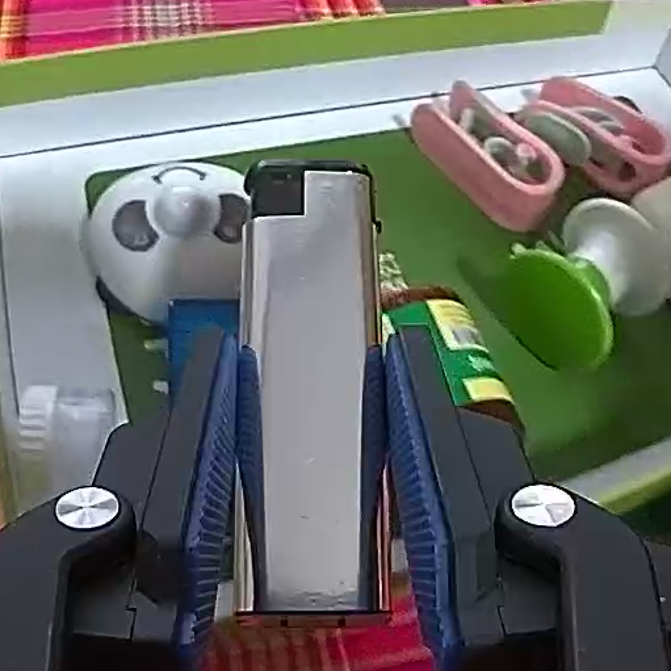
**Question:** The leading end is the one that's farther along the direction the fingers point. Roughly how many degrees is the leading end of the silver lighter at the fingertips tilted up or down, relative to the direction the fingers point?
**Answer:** 43 deg up

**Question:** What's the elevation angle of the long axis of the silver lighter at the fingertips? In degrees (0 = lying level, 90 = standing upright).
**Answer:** 13 deg

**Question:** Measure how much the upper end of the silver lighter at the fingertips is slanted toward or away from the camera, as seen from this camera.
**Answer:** 15 deg away from the camera

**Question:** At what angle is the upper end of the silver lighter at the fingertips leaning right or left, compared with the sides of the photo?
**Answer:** 1 deg right

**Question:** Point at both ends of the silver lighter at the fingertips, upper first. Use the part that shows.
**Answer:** x=316, y=162 and x=309, y=617

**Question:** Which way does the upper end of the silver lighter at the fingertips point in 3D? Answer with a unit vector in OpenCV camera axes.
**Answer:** (0.00, -0.95, 0.31)

